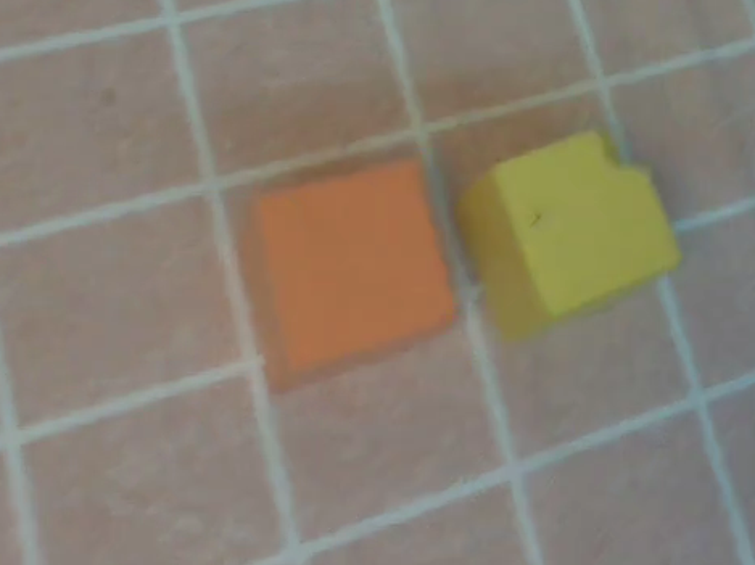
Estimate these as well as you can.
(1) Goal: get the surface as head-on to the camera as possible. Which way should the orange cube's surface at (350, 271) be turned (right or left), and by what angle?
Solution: turn it 7 degrees left
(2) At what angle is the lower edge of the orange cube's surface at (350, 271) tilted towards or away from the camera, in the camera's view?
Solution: 10 degrees towards the camera
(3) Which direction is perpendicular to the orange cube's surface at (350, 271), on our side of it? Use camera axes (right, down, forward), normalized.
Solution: (0.13, -0.16, -0.98)
